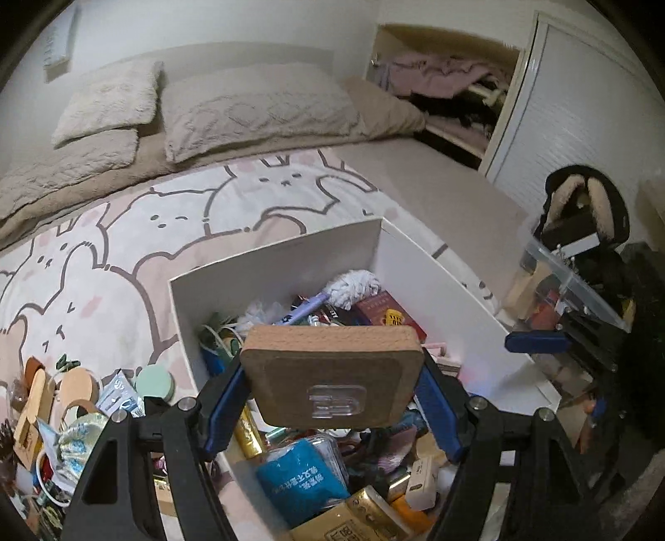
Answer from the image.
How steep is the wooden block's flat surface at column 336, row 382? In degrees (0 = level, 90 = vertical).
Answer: 65 degrees
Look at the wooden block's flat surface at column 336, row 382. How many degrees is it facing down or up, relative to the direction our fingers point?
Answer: 10 degrees down
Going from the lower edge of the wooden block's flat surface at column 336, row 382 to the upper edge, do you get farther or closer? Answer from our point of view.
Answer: closer
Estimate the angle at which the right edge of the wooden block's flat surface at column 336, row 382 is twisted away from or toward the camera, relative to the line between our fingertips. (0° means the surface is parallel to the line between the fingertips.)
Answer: 0 degrees
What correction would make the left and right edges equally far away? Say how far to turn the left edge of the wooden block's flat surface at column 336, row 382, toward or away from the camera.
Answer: turn it 3 degrees away from the camera
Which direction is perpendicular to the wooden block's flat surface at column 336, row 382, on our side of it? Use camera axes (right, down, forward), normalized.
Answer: [0.03, 0.37, -0.93]
